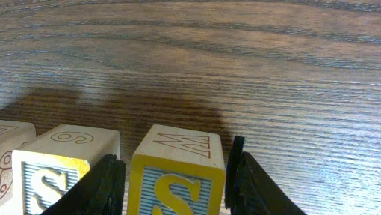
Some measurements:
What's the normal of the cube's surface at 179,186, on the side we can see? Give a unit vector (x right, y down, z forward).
(0.00, 0.24, -0.97)
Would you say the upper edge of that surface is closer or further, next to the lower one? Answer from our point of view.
Closer
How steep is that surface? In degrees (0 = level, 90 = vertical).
3 degrees
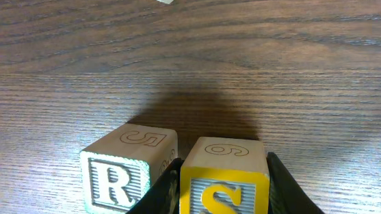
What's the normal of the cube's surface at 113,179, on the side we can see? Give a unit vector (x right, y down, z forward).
(-0.31, 0.27, -0.91)
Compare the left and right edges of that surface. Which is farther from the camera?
Left
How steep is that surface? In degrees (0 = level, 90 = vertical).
1 degree
